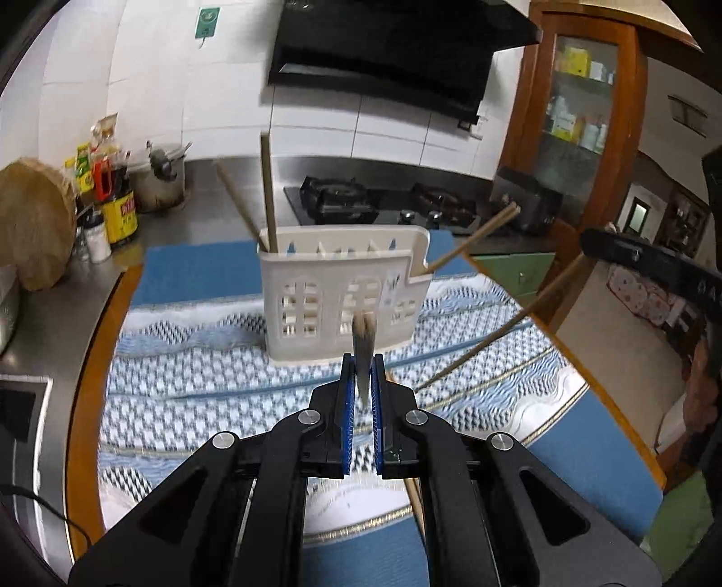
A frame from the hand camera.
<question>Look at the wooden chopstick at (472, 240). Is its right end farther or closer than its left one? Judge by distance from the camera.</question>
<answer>Closer</answer>
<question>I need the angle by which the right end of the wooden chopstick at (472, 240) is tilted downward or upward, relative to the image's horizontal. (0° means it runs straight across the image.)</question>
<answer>36° up</answer>
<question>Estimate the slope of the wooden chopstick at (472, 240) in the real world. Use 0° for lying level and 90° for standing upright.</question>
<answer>56°</answer>
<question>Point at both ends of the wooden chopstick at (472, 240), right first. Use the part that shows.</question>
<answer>(519, 206) and (424, 274)</answer>
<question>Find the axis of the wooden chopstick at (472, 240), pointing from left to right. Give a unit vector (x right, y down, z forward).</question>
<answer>[0.66, -0.50, -0.56]</answer>
